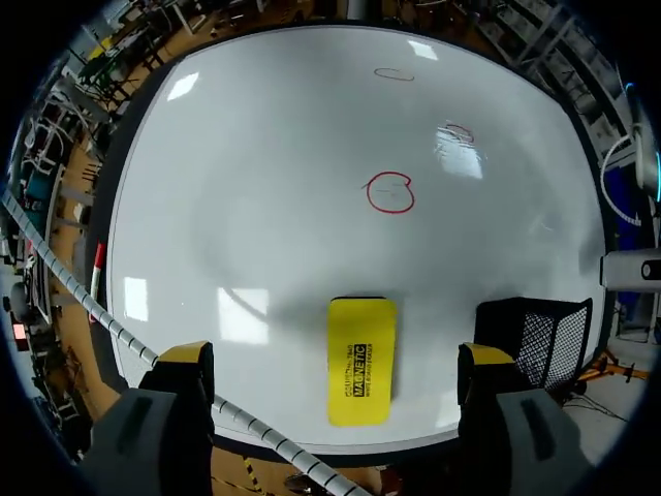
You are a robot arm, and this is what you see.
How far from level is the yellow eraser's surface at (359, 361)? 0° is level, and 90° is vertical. 2°
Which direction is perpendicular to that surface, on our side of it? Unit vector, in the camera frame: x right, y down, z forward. (-0.05, -0.13, -0.99)
